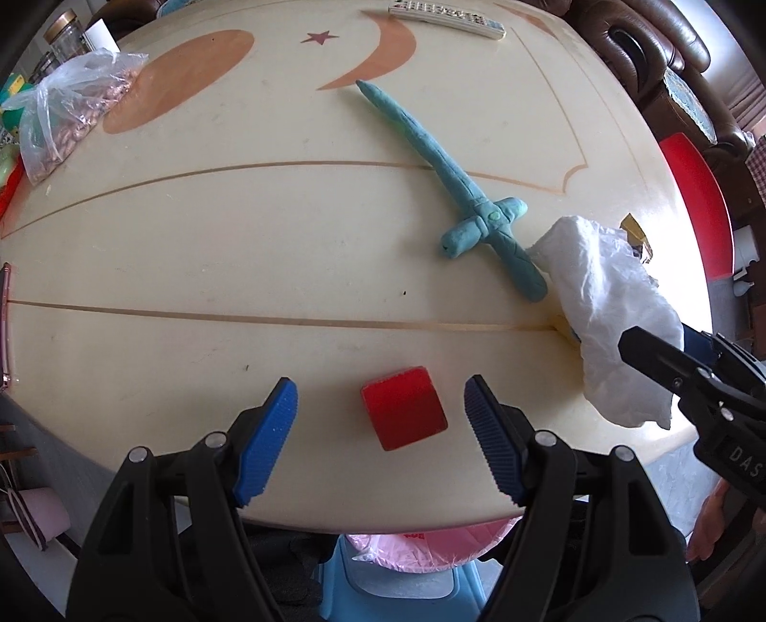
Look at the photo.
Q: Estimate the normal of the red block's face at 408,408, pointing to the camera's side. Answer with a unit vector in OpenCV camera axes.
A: (0.02, -0.18, -0.98)
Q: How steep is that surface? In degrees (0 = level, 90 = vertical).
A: 3°
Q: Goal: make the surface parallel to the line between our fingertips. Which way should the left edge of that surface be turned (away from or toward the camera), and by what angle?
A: Turn it away from the camera by 1°
